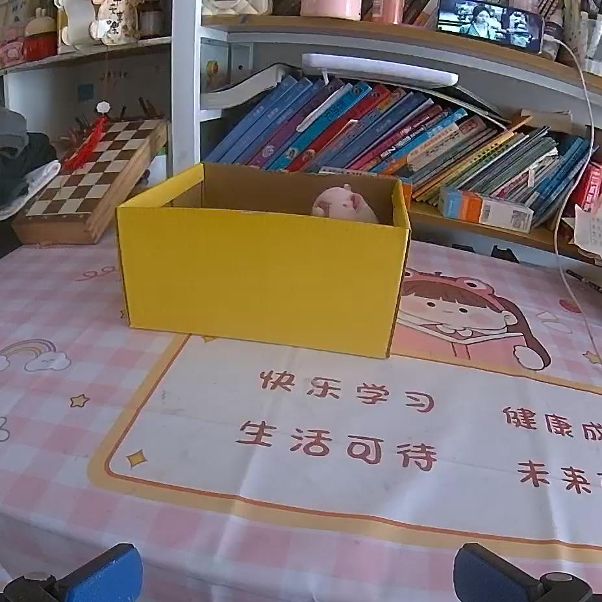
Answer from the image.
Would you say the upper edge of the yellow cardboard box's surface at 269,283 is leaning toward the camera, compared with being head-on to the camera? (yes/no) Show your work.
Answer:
Normal (right, down, forward): (-0.15, 0.43, -0.89)
Result: Yes
